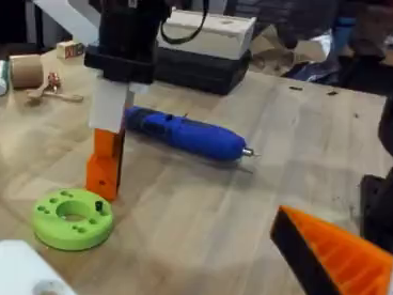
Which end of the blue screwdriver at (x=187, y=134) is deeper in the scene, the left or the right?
The left end

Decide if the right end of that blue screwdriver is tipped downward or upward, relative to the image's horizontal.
Downward

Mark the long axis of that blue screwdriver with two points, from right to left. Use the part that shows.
(x=254, y=155) and (x=124, y=113)

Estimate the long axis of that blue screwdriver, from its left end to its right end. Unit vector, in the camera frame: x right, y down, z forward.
(0.90, 0.32, -0.30)

